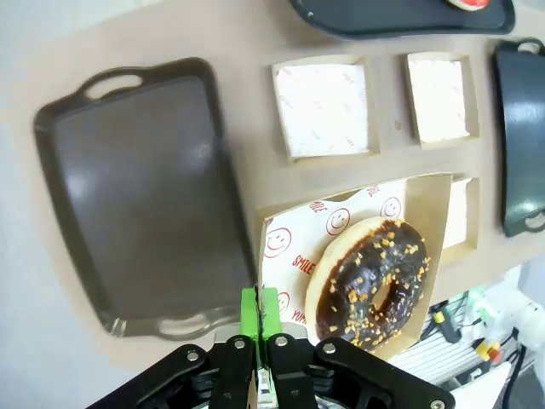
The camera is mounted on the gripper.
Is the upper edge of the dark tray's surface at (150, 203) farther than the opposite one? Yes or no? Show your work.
Normal (right, down, forward): (0.11, 0.25, -0.96)
Result: No
